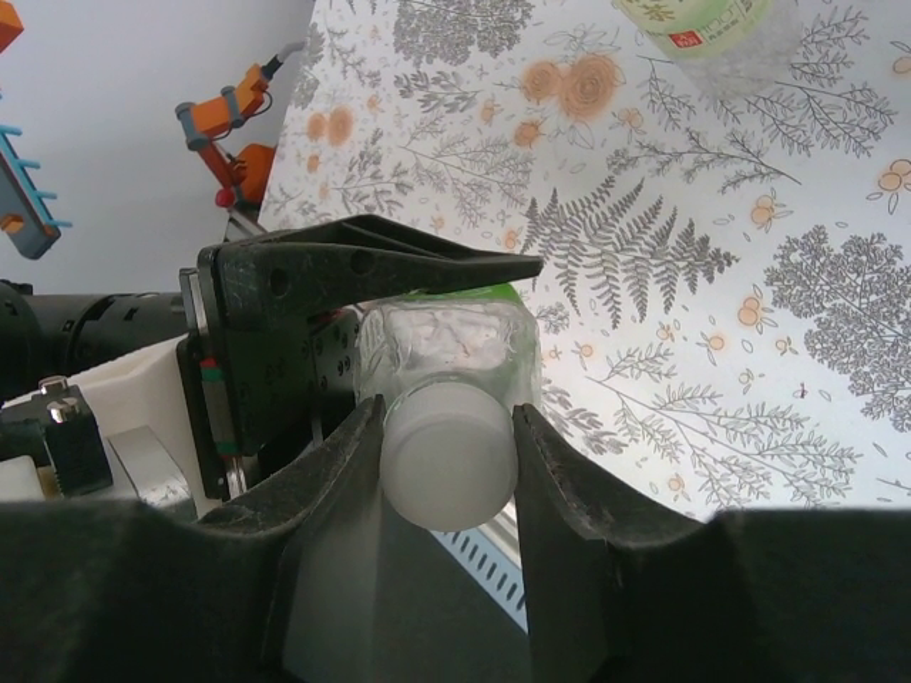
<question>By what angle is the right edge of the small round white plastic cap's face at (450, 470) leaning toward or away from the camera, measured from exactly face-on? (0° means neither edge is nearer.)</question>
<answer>away by 2 deg</answer>
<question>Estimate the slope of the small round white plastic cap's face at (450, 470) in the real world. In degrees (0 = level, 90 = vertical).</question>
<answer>43 deg</answer>
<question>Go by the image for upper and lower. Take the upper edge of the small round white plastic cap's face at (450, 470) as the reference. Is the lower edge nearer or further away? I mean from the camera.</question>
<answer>further away</answer>
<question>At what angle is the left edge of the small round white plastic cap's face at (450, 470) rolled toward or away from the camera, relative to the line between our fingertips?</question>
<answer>toward by 3 deg</answer>
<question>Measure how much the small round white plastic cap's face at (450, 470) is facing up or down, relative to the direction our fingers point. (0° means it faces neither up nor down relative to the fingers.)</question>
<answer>up by 43 deg</answer>
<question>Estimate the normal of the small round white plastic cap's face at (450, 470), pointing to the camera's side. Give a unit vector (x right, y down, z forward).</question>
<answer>[0.04, 0.13, -0.99]</answer>
